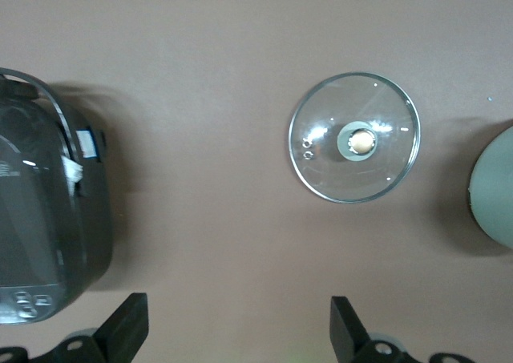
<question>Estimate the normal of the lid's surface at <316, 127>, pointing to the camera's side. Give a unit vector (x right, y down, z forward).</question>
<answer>x=-0.03, y=0.16, z=-0.99</answer>
